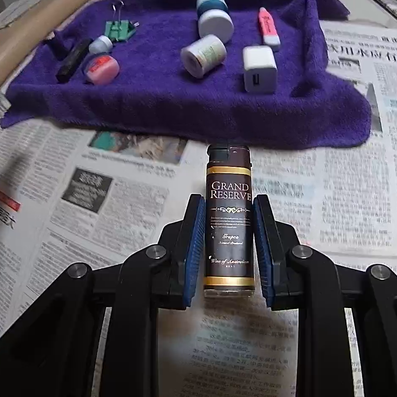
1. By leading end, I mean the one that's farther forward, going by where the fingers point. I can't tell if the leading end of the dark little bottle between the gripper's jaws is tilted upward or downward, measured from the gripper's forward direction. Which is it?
up
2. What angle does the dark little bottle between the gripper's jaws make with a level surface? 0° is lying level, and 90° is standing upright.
4 degrees
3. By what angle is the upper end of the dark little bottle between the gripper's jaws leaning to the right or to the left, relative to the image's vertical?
left by 1 degree
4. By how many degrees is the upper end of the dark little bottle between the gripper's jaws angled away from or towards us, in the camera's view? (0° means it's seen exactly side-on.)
away by 17 degrees
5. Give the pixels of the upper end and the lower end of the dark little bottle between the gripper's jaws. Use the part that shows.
[228, 144] and [230, 295]
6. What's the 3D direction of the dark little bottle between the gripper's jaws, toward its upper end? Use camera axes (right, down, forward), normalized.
(0.04, -0.94, 0.34)
